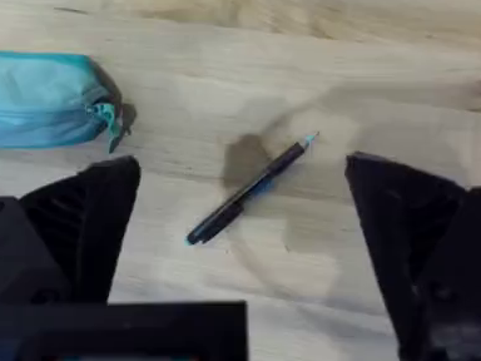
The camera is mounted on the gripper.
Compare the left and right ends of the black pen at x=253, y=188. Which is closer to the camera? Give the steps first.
Ends: right x=316, y=132; left x=190, y=244
Axis, left to right (right, down, forward): [0.74, -0.66, -0.17]
Result: the right end
